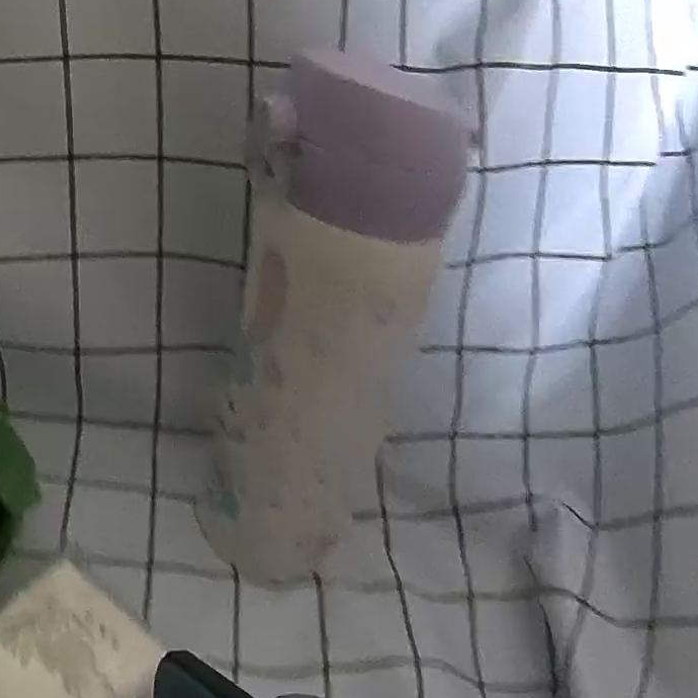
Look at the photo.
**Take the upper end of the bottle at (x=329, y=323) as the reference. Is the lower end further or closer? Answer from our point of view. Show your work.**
Ends: lower (x=258, y=583); upper (x=372, y=59)
Axis, upper to lower (right, down, forward): [-0.23, 0.82, 0.53]
Result: Further.

